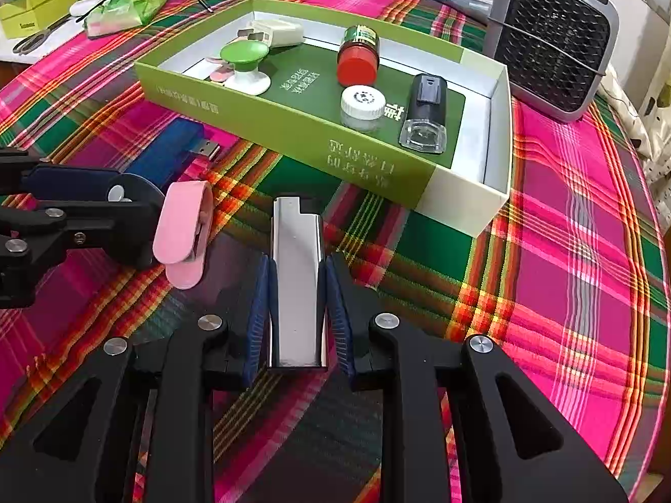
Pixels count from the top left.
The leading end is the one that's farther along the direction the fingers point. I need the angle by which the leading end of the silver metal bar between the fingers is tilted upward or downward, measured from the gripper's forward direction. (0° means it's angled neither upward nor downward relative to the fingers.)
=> 37 degrees up
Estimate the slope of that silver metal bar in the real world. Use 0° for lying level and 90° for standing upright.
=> 1 degree
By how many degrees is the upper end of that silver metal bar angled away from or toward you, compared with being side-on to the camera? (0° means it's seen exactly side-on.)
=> 22 degrees away
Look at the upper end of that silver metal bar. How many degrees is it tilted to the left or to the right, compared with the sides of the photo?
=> 1 degree left
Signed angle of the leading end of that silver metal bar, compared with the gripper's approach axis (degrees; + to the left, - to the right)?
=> 1
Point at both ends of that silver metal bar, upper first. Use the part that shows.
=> column 296, row 196 and column 299, row 369
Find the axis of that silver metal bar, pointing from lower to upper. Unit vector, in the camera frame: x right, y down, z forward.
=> [-0.08, -0.90, 0.43]
